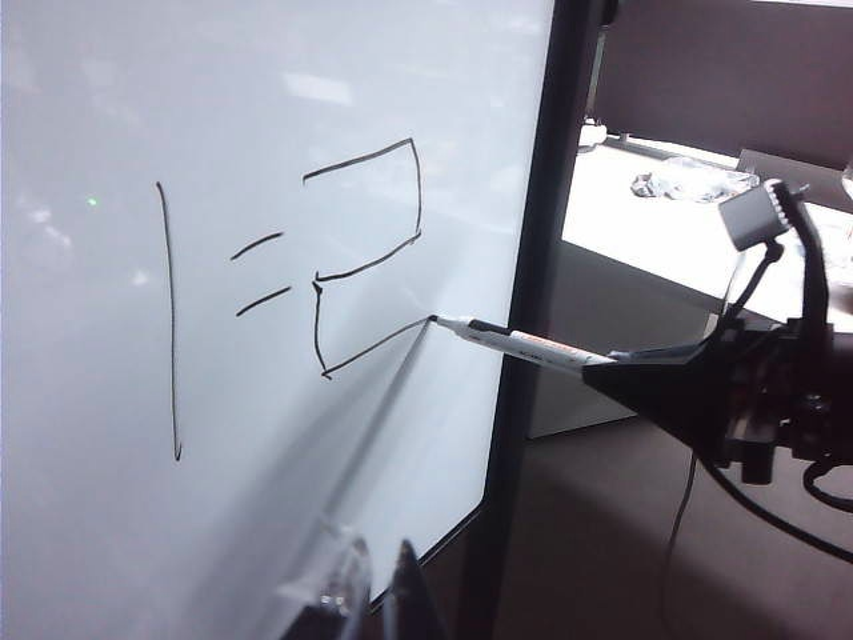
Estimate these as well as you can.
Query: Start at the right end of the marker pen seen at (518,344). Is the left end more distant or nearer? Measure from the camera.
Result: More distant.
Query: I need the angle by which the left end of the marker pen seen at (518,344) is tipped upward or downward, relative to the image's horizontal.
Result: Upward by 17°.
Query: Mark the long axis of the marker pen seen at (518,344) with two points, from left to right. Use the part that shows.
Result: (430,317) and (610,372)
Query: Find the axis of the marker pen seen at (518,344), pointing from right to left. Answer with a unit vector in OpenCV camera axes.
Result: [-0.79, -0.25, 0.56]
